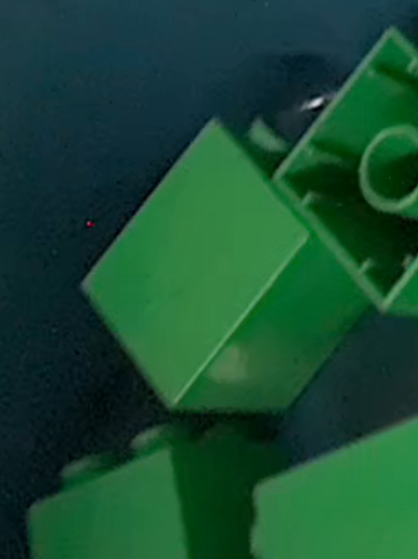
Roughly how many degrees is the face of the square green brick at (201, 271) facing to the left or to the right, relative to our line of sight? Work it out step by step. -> Normal (right, down, forward): (-0.63, -0.12, -0.77)
Result: Left by 40°.
